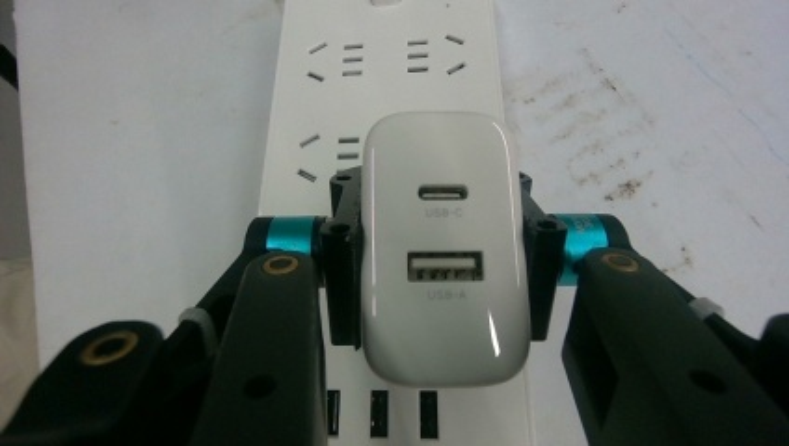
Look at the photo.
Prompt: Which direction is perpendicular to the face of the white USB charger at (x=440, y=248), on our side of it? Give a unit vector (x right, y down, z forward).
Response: (-0.05, -0.26, -0.97)

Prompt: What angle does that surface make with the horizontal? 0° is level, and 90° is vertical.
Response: 5°.

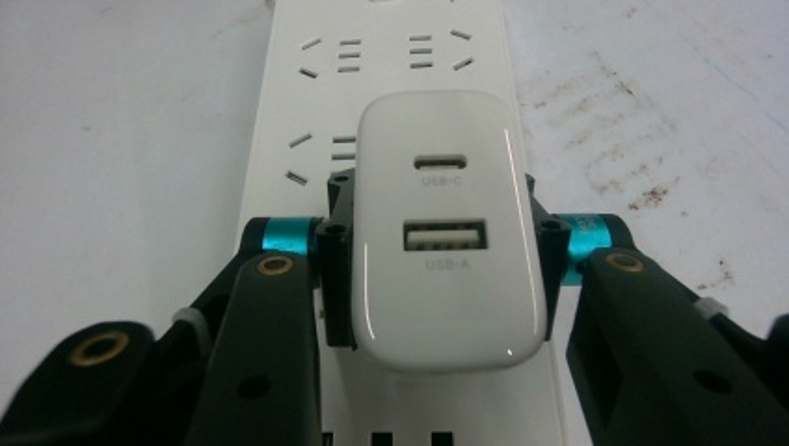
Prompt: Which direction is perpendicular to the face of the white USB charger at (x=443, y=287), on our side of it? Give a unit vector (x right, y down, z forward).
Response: (-0.04, -0.46, -0.89)

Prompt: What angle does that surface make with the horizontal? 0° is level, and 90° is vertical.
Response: 4°.

